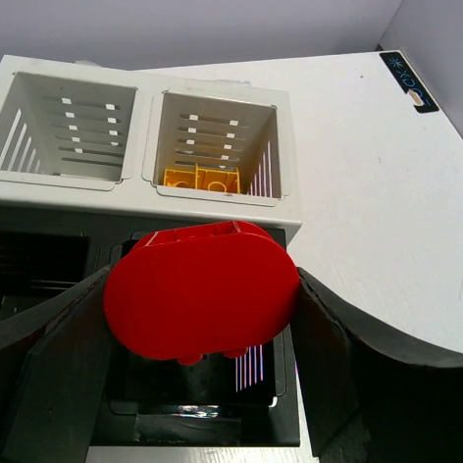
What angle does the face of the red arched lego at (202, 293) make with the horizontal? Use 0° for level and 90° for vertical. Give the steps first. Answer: Normal (right, down, forward): (0.10, 0.22, -0.97)
Up: (0.18, -0.46, -0.87)
Result: 41 degrees.
